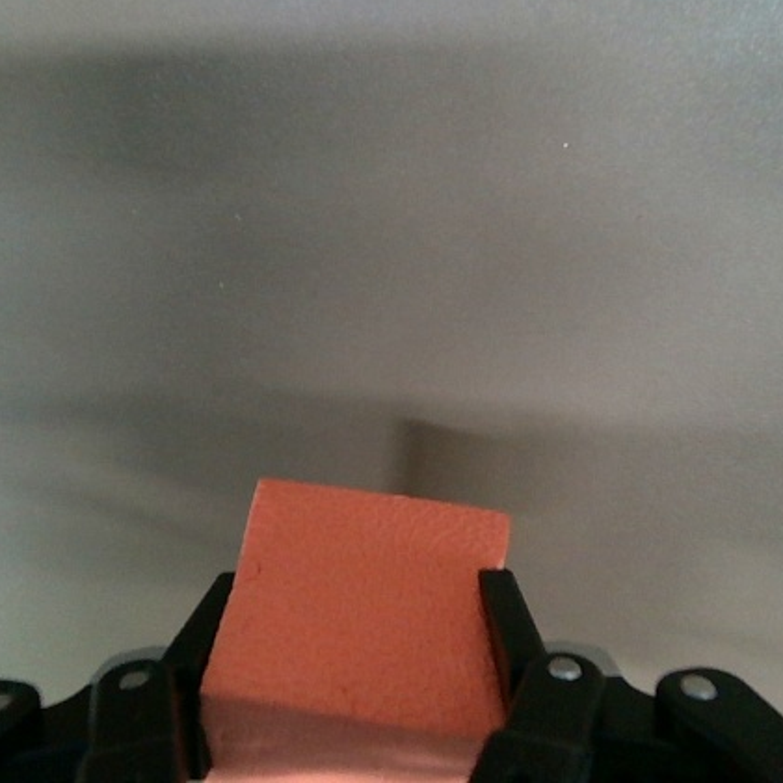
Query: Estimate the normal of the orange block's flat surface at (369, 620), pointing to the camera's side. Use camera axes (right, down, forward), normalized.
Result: (0.08, -0.78, -0.61)
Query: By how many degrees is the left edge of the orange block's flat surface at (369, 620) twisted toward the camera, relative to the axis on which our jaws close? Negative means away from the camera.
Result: 6
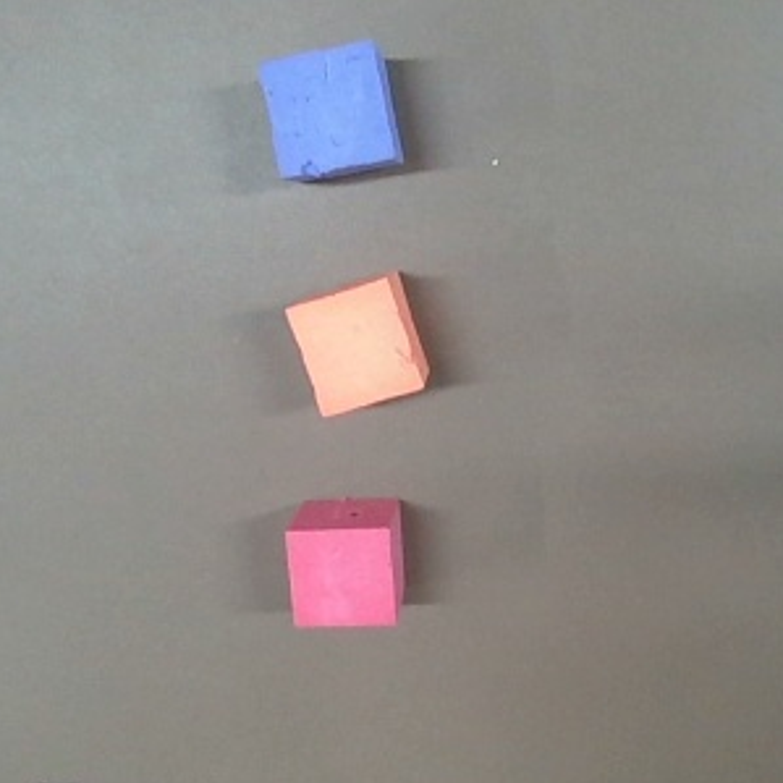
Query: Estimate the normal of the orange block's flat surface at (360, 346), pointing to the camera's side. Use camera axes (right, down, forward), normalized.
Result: (-0.10, 0.15, -0.98)
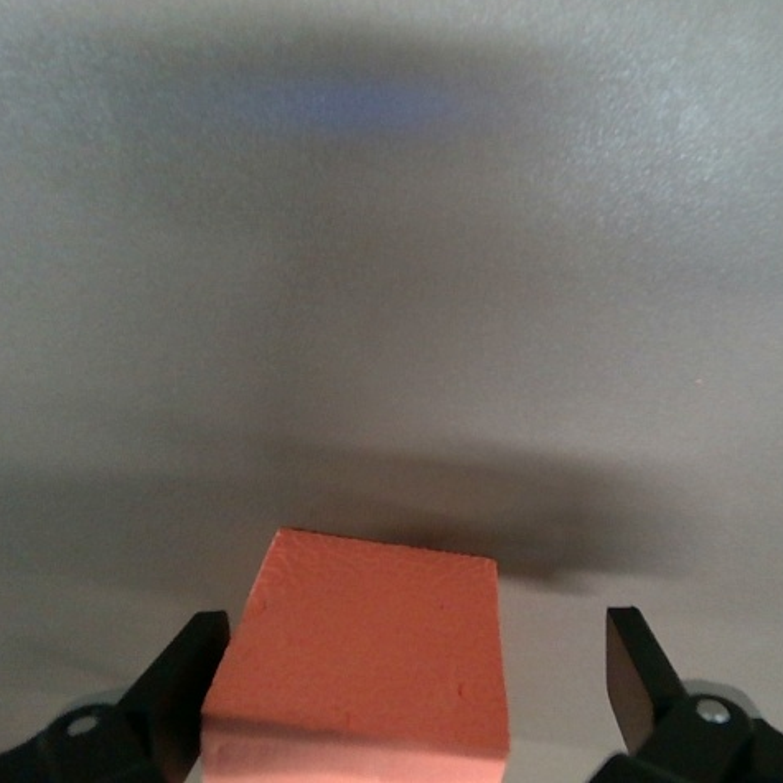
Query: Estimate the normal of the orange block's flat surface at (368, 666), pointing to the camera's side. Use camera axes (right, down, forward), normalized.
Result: (0.13, -0.88, -0.46)
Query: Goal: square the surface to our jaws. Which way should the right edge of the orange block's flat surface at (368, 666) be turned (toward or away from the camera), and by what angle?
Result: turn it toward the camera by 11°
